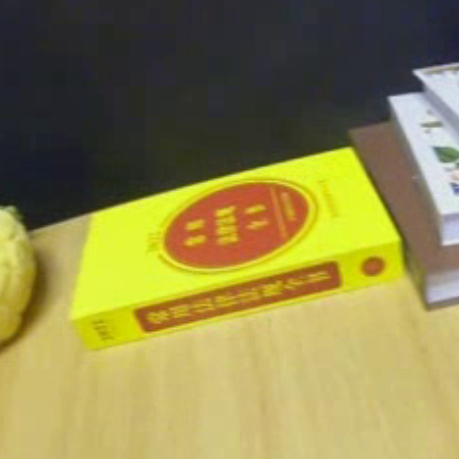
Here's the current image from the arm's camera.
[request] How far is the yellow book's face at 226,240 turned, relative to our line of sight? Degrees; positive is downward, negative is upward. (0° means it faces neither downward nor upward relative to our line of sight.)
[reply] -55
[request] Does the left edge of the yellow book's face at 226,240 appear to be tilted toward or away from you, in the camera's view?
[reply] Away
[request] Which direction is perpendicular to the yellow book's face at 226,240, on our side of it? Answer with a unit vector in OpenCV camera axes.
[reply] (-0.28, -0.79, -0.54)
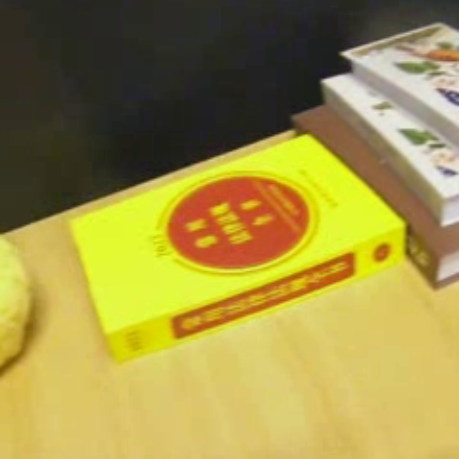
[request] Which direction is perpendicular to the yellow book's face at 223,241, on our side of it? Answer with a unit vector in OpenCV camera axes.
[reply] (-0.16, -0.76, -0.63)
